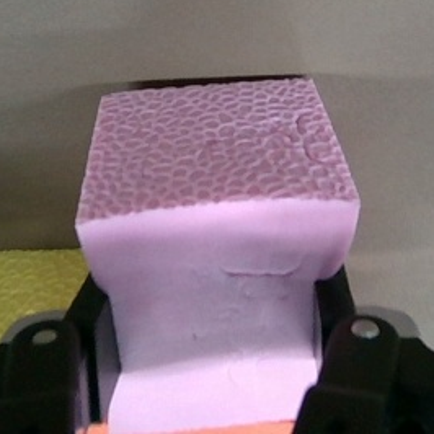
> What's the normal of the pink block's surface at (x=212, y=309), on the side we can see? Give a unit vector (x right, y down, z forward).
[0.06, 0.57, -0.82]
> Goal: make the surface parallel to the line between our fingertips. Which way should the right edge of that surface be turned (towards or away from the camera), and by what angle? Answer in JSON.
{"turn": "towards", "degrees": 6}
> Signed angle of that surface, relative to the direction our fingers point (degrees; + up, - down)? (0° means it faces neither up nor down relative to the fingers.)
-13
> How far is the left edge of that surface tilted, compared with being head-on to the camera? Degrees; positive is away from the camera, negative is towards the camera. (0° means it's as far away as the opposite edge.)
-5
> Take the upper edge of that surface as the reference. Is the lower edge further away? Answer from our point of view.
yes
